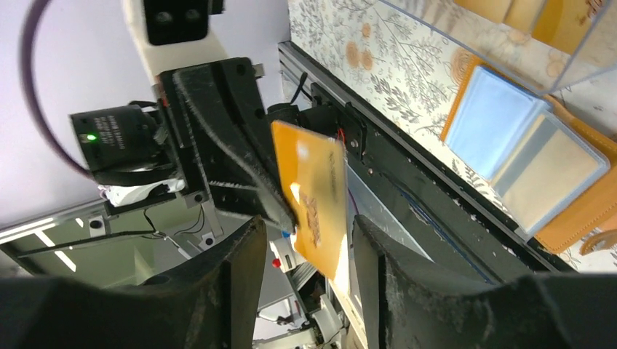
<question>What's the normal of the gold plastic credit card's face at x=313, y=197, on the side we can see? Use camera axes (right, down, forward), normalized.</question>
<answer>(-0.80, 0.34, -0.50)</answer>
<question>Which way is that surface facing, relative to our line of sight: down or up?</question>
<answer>down</answer>
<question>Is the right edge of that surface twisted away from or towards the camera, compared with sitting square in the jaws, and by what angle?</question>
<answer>towards by 52 degrees</answer>
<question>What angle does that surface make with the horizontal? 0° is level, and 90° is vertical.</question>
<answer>14 degrees</answer>
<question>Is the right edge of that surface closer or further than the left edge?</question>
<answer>closer</answer>
